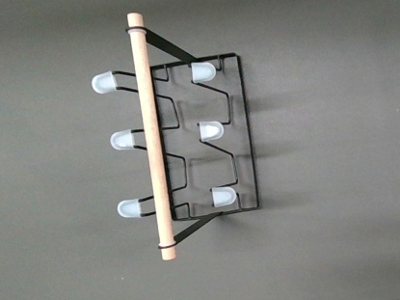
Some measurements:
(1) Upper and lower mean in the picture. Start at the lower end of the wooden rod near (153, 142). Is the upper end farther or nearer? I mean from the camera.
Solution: farther
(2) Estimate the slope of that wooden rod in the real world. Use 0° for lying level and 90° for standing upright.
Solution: 4°
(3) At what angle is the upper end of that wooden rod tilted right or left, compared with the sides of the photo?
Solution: left by 8°
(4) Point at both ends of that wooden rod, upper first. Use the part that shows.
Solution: (134, 13) and (171, 259)
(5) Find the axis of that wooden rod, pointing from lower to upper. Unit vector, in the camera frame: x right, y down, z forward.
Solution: (-0.13, -0.98, 0.13)
